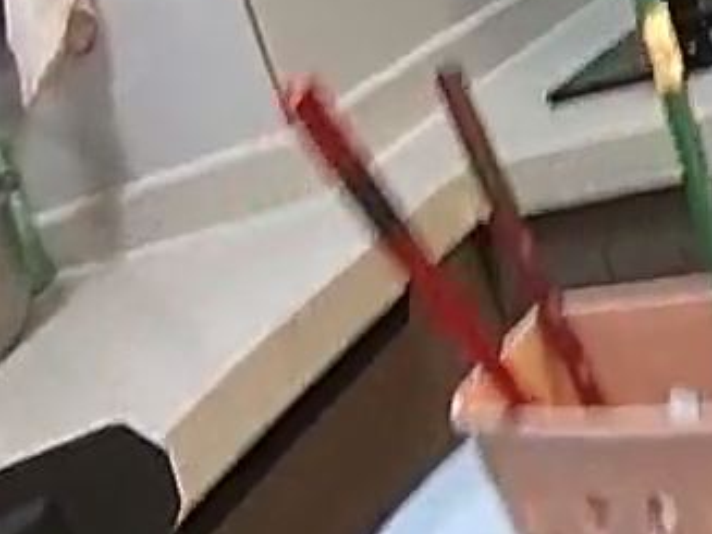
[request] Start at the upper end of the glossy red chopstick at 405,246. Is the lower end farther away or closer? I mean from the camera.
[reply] Farther away
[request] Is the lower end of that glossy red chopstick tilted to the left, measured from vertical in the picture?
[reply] Nope
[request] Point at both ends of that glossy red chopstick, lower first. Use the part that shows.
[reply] 524,409 and 292,81
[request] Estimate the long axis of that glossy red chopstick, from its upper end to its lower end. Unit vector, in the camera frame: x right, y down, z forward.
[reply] [0.53, 0.67, 0.51]
